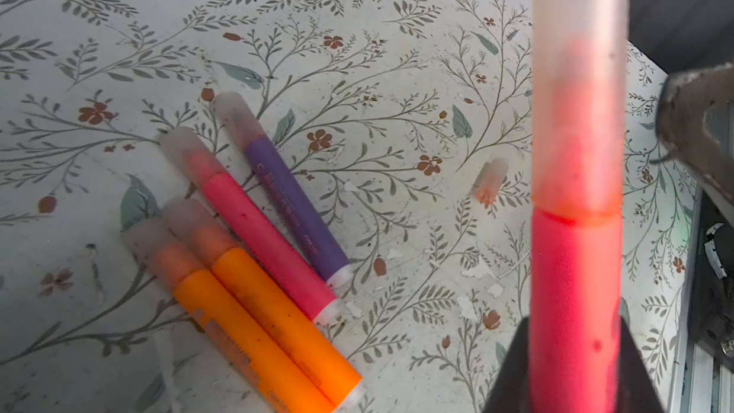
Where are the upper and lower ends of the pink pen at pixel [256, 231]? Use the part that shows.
[170, 130] and [332, 320]

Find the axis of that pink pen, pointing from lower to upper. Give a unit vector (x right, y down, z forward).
(-0.64, -0.73, 0.24)

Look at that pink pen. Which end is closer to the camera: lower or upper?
the lower end

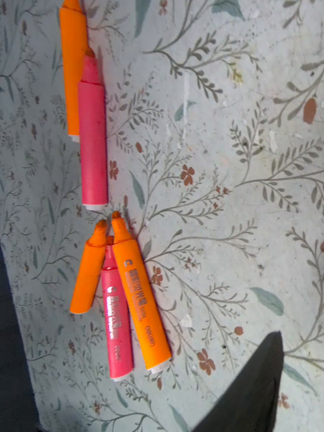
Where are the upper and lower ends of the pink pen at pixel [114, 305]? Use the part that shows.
[107, 236] and [122, 379]

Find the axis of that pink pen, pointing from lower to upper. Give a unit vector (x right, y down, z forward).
(-0.08, -0.99, -0.11)

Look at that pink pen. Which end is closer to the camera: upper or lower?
the upper end

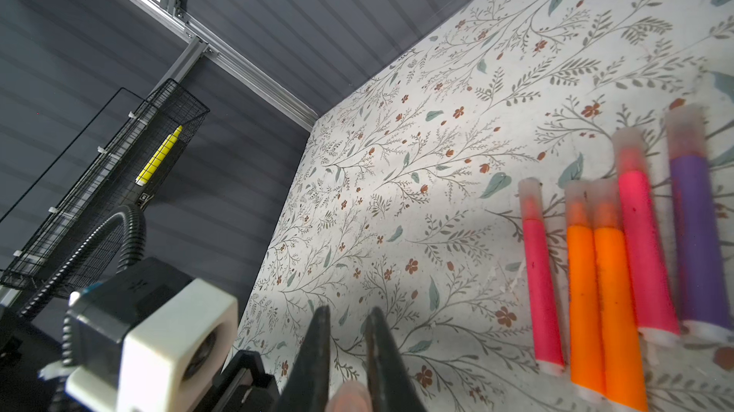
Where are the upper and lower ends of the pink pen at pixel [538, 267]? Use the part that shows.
[527, 178] and [551, 374]

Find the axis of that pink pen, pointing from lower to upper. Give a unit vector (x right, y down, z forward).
(0.21, -0.88, 0.43)

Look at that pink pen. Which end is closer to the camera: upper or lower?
the lower end

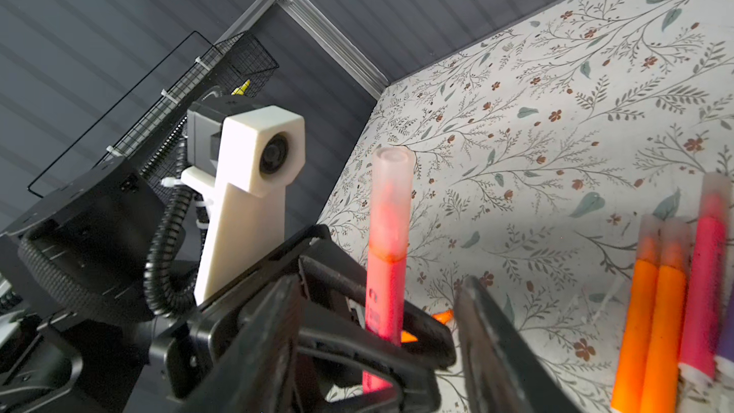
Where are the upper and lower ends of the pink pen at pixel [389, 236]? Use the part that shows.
[395, 147] and [382, 343]

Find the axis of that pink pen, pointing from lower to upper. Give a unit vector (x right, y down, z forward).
(0.04, -0.87, -0.49)

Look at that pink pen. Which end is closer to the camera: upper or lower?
the upper end

